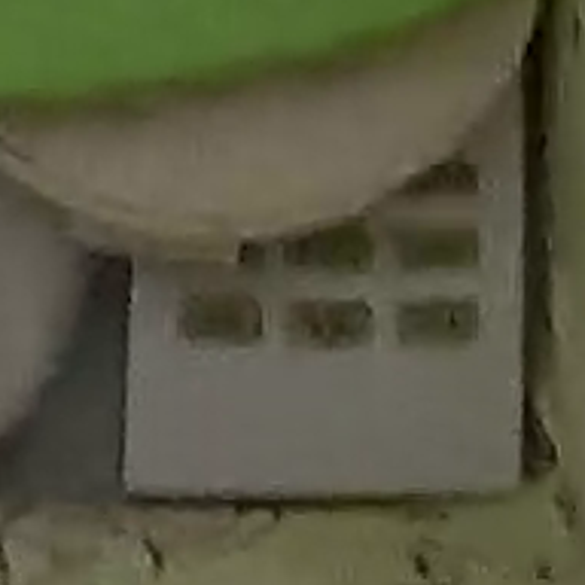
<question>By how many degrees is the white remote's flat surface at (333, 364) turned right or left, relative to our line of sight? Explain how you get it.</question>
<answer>Normal (right, down, forward): x=0.05, y=0.02, z=-1.00
Result: 4 degrees right.</answer>
